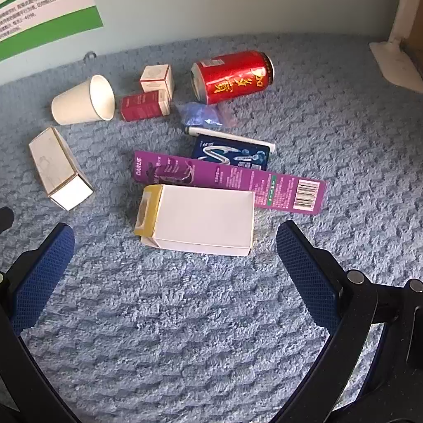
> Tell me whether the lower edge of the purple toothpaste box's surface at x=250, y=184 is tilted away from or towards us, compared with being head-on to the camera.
away from us
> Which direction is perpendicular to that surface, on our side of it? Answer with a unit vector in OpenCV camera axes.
[-0.21, 0.35, -0.92]
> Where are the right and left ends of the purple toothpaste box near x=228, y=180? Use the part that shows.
x=324, y=199 and x=132, y=160
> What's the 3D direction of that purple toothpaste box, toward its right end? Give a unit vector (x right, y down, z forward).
[0.97, 0.22, -0.10]
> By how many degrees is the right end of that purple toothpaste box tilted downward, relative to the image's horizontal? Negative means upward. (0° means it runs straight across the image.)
11
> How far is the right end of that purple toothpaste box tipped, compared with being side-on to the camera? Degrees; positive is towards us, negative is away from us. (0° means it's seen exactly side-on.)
4
